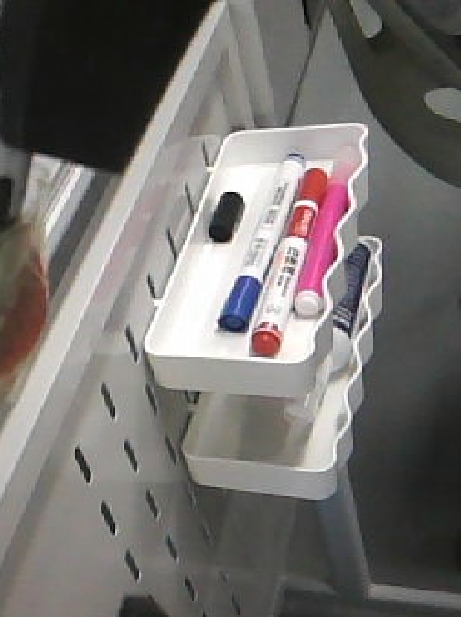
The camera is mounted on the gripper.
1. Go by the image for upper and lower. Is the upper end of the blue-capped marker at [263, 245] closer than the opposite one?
No
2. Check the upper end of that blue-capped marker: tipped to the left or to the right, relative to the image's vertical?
Right
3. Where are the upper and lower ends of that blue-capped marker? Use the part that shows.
[299, 153] and [230, 331]
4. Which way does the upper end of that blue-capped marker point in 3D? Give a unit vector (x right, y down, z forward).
x=0.25, y=-0.68, z=0.69
